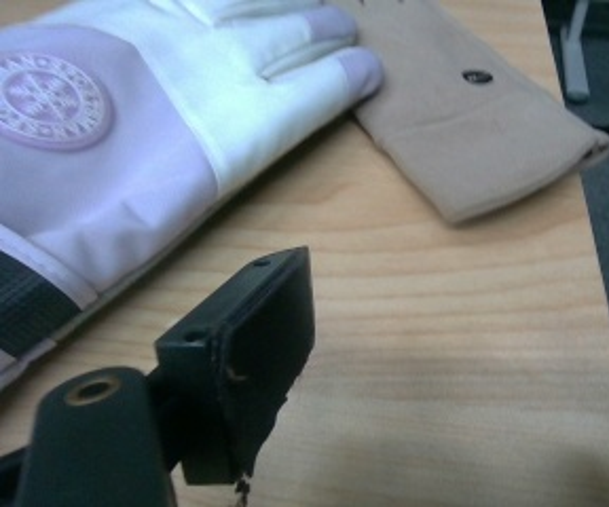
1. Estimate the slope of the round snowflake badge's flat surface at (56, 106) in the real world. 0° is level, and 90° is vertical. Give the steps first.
Normal (right, down, forward): x=0.28, y=-0.41, z=-0.87
Up: x=-0.17, y=-0.66, z=-0.73
Result: 31°
